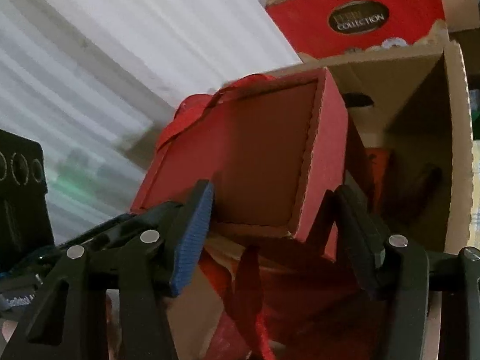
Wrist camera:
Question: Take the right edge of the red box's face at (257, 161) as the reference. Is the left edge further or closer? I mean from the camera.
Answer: further

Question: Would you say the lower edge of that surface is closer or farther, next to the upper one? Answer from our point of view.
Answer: closer

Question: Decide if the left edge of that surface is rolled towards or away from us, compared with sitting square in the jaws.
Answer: away from us

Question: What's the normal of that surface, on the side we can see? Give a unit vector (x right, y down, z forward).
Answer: x=-0.61, y=-0.41, z=-0.68

